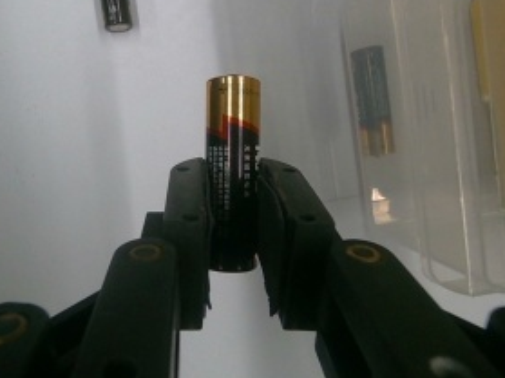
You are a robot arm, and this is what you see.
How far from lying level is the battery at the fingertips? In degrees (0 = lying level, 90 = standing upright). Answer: 2°
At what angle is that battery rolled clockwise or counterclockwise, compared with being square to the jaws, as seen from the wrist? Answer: 0°
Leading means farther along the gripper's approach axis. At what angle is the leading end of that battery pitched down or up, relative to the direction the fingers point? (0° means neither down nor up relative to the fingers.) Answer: 75° up
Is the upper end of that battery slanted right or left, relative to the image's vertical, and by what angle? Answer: 1° right
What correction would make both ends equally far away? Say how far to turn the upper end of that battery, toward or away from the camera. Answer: Turn it 1° away from the camera
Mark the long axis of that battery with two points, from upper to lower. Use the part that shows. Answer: (235, 74) and (233, 270)
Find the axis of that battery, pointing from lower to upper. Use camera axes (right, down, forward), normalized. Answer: [0.01, -1.00, -0.06]
